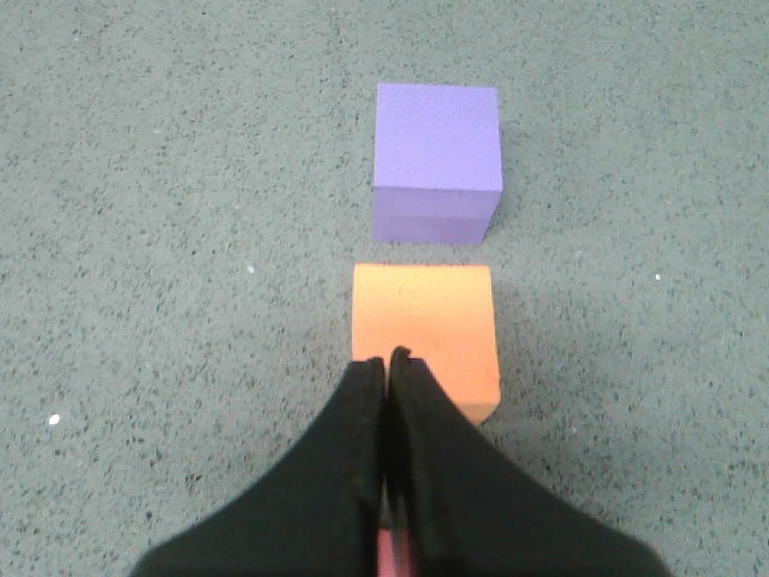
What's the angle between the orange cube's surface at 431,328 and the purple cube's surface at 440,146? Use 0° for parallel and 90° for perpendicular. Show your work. Normal (right, down, forward): (0.00, -0.37, -0.93)
Other normal: (0.02, -0.37, -0.93)
Result: 1 deg.
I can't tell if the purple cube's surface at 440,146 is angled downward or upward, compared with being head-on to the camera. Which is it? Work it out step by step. Normal (right, down, forward): (0.02, -0.37, -0.93)
Result: Upward.
